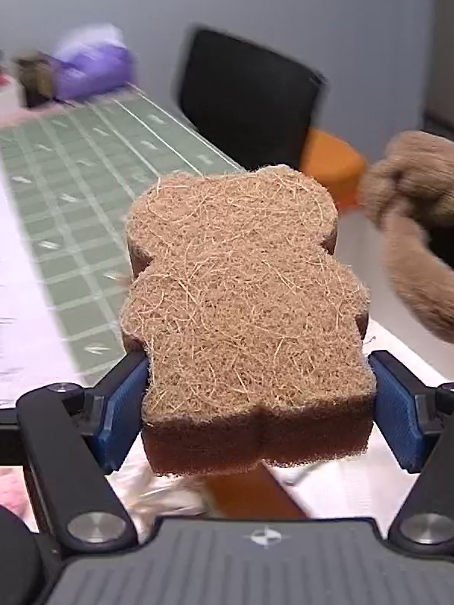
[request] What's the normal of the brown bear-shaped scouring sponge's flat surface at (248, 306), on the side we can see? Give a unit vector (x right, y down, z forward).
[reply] (-0.06, -0.72, -0.69)
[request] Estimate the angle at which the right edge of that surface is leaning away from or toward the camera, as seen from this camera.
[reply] 3° toward the camera
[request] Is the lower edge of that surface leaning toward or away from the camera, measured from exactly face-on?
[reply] toward the camera
